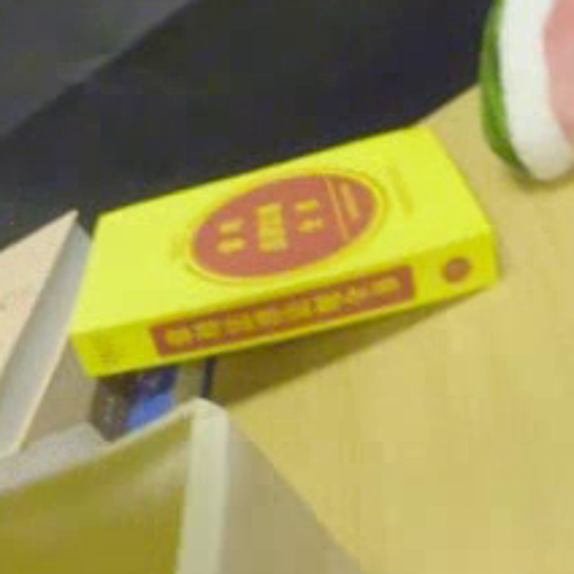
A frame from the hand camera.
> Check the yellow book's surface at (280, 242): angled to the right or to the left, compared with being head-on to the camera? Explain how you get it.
Normal (right, down, forward): [-0.24, -0.77, -0.59]
Result: left
